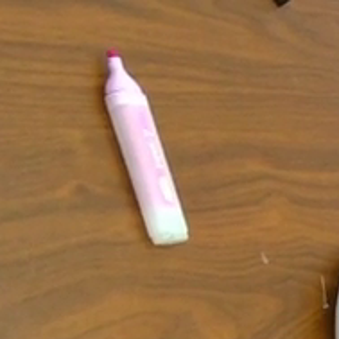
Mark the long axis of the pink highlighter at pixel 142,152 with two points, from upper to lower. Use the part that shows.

110,51 and 172,244

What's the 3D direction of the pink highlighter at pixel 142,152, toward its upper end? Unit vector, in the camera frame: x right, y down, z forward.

x=-0.26, y=-0.93, z=0.26

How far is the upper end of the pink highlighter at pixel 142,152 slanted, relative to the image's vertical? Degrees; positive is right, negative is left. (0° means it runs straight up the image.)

-18

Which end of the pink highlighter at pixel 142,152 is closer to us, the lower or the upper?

The lower end.

